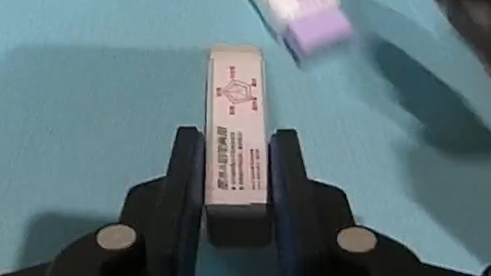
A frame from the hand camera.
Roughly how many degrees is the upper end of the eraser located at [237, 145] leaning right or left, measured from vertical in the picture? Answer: left by 1°
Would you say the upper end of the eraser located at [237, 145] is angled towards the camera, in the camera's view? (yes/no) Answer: no
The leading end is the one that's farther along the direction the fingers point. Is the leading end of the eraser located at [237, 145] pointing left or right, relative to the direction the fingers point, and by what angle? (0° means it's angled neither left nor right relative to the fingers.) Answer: left by 1°
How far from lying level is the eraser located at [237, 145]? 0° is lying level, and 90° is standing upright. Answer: 8°
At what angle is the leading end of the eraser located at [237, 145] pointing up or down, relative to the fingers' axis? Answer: up by 30°
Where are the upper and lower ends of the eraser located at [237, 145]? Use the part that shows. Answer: [235, 44] and [239, 244]
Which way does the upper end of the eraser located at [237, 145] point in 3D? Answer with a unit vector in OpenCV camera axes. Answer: x=-0.03, y=-0.86, z=0.51
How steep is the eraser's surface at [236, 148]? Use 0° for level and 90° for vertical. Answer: 16°
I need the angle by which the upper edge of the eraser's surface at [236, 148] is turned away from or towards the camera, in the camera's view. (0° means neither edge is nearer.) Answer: away from the camera by 30°
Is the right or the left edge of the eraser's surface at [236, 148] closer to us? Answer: the right edge
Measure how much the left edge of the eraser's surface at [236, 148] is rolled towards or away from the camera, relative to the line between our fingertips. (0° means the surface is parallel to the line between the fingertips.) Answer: away from the camera by 9°
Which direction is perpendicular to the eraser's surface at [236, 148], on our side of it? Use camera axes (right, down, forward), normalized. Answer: x=-0.14, y=-0.51, z=-0.85
